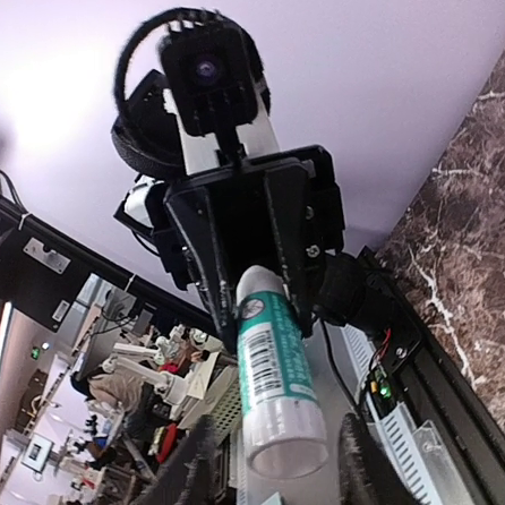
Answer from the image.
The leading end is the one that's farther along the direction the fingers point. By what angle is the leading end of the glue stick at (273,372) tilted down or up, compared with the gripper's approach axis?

Up by 2 degrees

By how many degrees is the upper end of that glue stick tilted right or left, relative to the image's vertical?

Left by 8 degrees

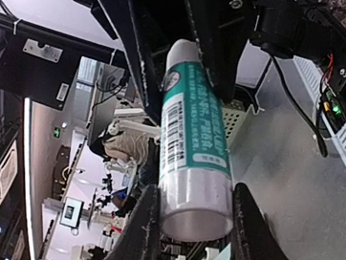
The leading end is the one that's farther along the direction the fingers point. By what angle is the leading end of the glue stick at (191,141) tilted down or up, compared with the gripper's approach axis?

Up by 9 degrees

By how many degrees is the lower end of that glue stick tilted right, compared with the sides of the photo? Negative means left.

5

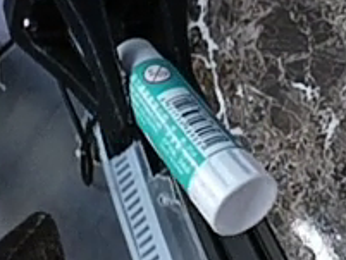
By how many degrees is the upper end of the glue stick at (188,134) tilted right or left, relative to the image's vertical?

Left by 35 degrees

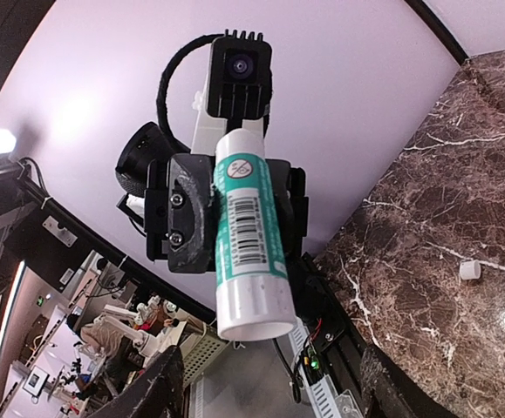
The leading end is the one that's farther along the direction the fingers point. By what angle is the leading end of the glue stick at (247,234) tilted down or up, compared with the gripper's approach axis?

Up by 29 degrees

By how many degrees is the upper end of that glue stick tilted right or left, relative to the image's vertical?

Left by 6 degrees

